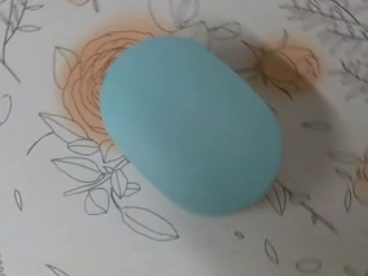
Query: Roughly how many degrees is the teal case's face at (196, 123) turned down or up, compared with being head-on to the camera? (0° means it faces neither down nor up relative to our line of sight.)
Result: Up by 11 degrees
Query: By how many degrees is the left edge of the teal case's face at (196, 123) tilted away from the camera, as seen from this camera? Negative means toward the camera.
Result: 5
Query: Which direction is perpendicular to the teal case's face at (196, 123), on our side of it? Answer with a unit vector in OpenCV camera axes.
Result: x=-0.11, y=-0.17, z=-0.98
